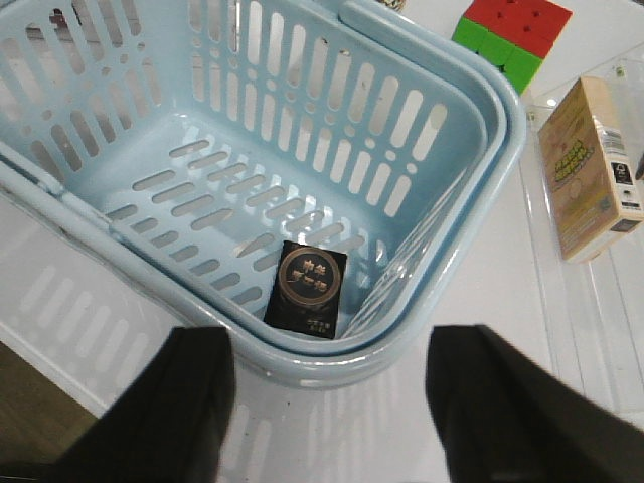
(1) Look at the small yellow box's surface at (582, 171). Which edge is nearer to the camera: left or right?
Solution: Right.
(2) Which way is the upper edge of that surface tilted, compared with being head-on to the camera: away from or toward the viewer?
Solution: Away.
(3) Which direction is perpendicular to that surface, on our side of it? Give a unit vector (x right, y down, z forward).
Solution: [-0.99, -0.12, -0.09]
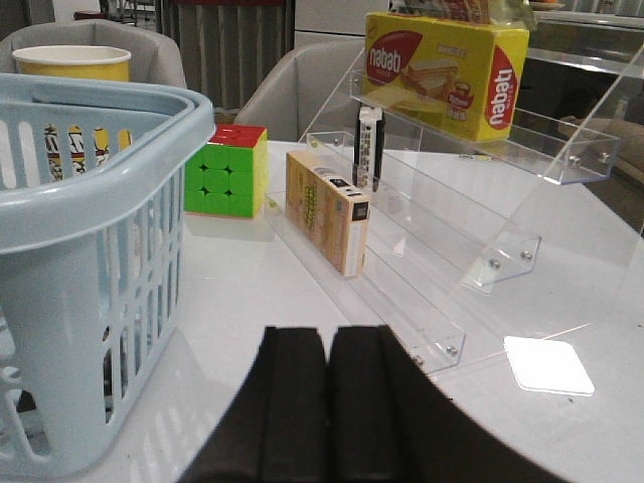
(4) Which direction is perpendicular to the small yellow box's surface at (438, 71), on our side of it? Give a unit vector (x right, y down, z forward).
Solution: [-0.90, 0.19, -0.40]
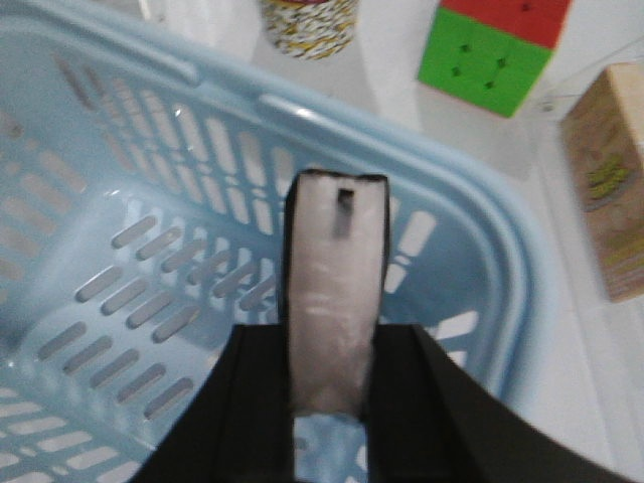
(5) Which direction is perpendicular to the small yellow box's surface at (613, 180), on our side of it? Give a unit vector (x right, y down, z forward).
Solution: [-0.99, 0.09, -0.05]
